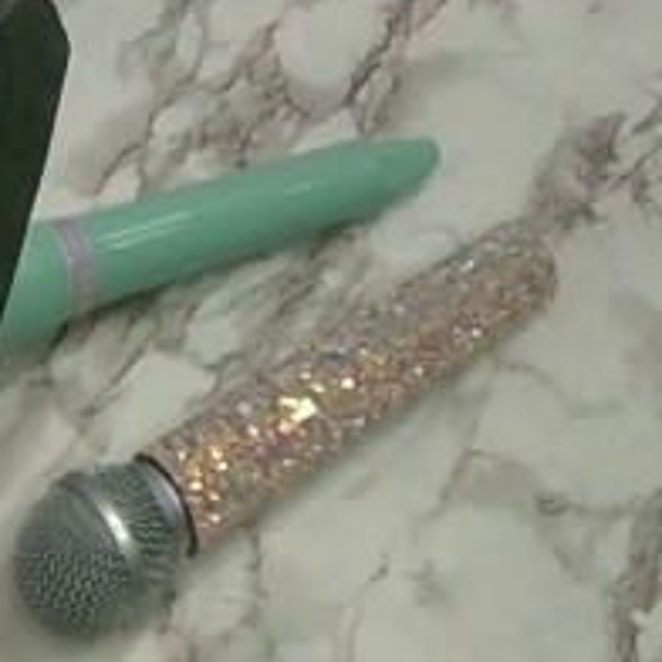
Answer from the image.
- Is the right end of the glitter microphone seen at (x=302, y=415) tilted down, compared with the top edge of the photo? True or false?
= False
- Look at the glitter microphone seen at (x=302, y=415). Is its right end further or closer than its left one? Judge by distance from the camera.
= Further
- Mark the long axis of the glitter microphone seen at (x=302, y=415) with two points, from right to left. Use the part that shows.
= (x=547, y=251) and (x=24, y=600)
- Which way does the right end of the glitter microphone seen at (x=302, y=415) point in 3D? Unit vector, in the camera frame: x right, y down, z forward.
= [0.74, -0.43, 0.51]
